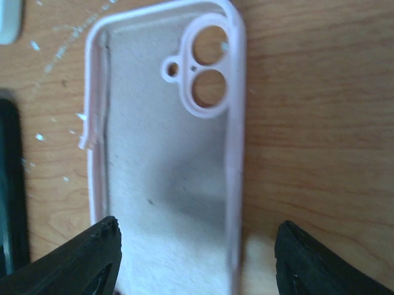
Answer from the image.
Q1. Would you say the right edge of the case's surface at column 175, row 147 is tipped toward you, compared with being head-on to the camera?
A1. Yes

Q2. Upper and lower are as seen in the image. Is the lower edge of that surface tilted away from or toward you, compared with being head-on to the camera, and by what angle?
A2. Away from me by 7°

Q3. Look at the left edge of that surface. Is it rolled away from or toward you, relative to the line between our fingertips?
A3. Away from me

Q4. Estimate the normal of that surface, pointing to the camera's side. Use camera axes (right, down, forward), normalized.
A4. x=-0.41, y=0.10, z=-0.91

